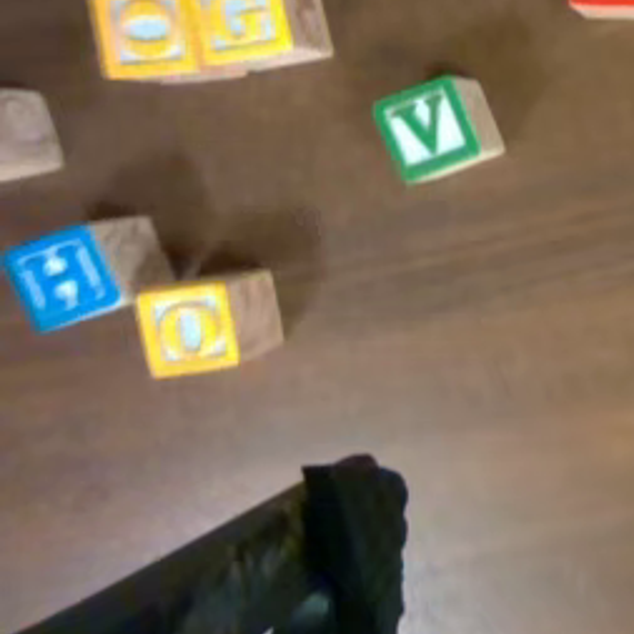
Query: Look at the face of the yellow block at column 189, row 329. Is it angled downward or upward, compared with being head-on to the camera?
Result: Downward.
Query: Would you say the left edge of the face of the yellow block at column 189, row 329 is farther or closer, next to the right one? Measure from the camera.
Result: Farther.
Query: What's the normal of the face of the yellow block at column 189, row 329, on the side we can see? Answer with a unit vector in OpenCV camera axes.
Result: x=-0.38, y=0.17, z=-0.91
